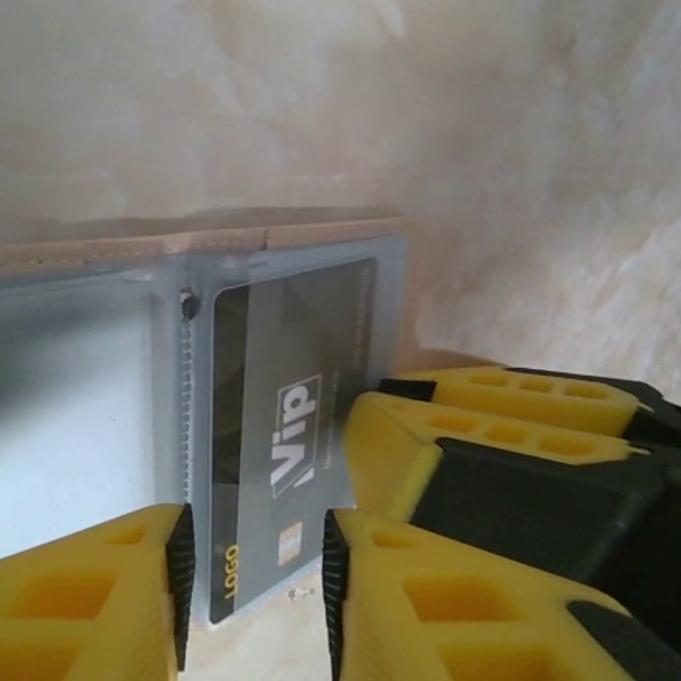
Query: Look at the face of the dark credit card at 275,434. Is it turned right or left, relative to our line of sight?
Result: Right
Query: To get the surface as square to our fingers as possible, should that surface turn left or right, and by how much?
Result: Turn it left by 39 deg
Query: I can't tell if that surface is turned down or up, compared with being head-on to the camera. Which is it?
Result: Down
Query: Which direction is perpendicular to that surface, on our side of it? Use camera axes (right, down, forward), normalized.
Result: [0.71, 0.29, -0.64]
